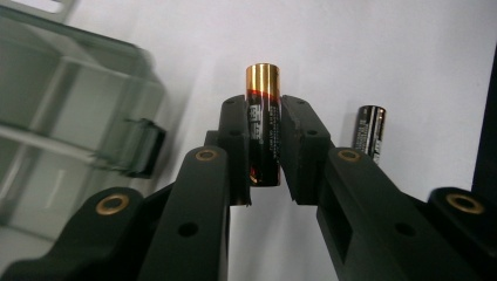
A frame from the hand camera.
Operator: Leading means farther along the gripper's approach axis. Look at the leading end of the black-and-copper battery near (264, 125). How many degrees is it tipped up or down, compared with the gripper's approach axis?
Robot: 74° up
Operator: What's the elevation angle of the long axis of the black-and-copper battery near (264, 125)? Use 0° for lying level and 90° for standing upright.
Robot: 12°
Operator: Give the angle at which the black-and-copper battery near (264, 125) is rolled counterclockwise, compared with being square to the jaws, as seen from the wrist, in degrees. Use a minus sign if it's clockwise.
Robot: 0
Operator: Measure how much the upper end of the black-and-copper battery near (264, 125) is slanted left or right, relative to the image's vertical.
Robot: 0°
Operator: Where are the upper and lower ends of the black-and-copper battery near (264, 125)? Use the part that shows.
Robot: (263, 63) and (264, 185)
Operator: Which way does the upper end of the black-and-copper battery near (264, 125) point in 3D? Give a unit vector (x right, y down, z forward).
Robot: x=-0.01, y=-1.00, z=-0.03
